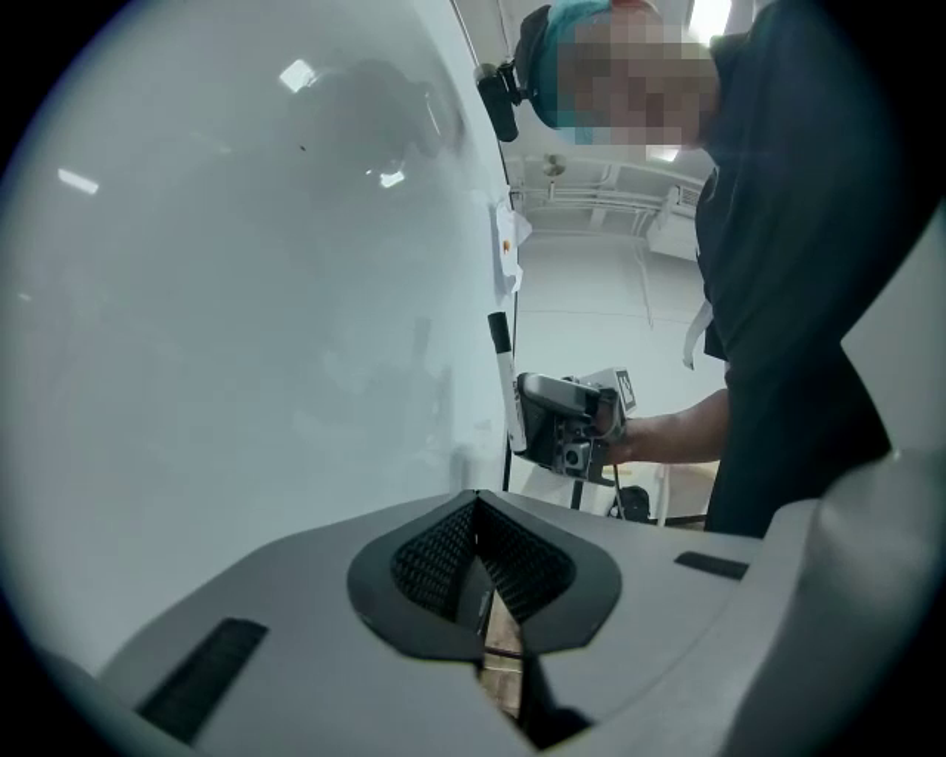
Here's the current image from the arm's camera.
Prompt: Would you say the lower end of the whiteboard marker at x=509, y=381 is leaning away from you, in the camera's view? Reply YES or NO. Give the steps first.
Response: Ends: lower x=520, y=451; upper x=497, y=312
Axis, upper to lower (right, down, forward): (0.18, 0.98, 0.10)
Result: YES

